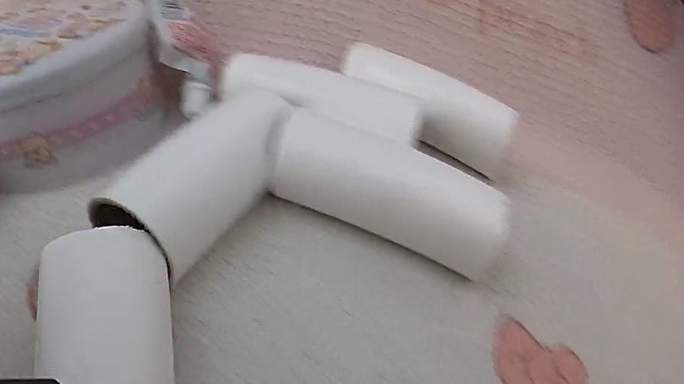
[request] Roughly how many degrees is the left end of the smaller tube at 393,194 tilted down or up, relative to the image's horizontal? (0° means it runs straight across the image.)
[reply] 24° up.
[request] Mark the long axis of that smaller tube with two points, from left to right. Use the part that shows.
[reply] 277,149 and 502,251
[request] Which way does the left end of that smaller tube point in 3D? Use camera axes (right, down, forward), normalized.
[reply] [-0.94, -0.34, 0.07]
